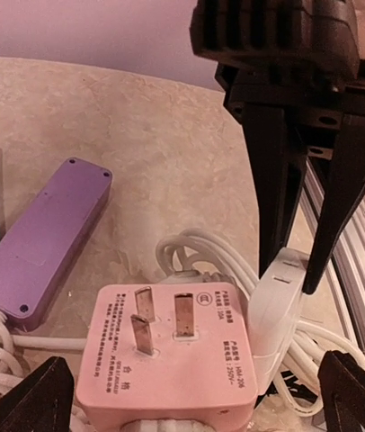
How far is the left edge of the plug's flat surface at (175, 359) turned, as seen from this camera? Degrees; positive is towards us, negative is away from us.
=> -2
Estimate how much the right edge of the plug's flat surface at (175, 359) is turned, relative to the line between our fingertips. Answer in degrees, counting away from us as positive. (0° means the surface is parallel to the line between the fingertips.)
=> 1
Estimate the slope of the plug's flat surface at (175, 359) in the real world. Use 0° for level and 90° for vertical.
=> 23°
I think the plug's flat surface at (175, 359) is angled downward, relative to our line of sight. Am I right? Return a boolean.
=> False
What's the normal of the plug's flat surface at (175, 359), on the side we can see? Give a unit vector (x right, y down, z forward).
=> x=-0.01, y=-0.85, z=-0.53
